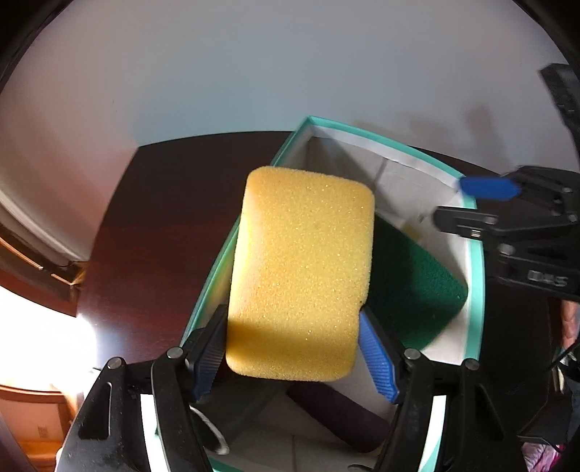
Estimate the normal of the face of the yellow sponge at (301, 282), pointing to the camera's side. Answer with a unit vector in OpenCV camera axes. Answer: [0.04, -0.21, -0.98]
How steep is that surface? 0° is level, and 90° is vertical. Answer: 16 degrees
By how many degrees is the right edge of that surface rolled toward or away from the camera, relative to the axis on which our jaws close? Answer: away from the camera by 2 degrees
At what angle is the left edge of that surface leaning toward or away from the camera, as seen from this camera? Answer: toward the camera by 5 degrees
